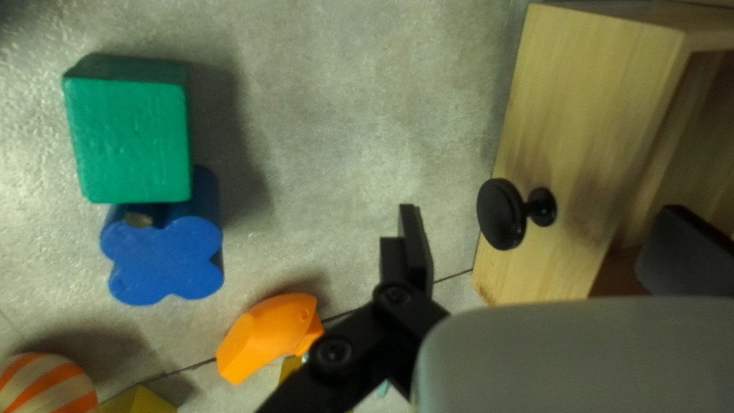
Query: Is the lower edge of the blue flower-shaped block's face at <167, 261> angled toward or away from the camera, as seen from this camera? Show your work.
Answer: Normal (right, down, forward): [0.32, 0.49, -0.81]
Result: Away from the camera.
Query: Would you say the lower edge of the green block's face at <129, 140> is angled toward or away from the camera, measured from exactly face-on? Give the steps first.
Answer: Normal (right, down, forward): [0.30, 0.49, -0.82]
Result: Away from the camera.
